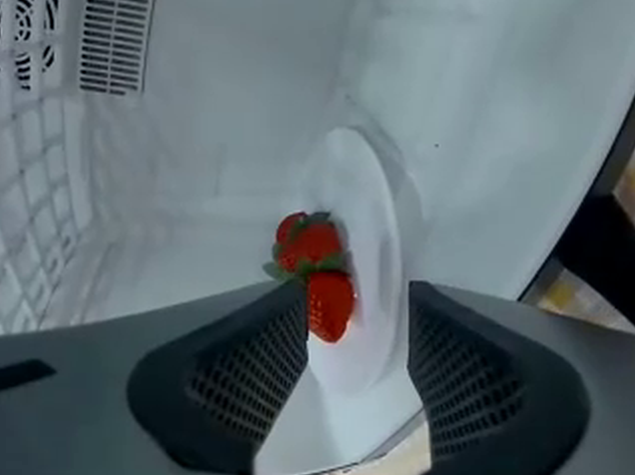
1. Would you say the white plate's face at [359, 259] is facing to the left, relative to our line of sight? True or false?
true
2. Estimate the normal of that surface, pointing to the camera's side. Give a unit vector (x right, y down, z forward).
(-0.93, 0.02, -0.35)
